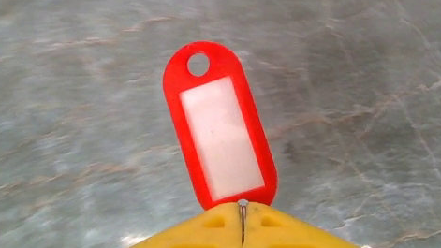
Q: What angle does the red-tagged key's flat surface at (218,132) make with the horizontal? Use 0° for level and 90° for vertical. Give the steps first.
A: Normal (right, down, forward): (-0.10, 0.03, -0.99)
Up: (-0.31, 0.17, -0.94)
Result: 15°
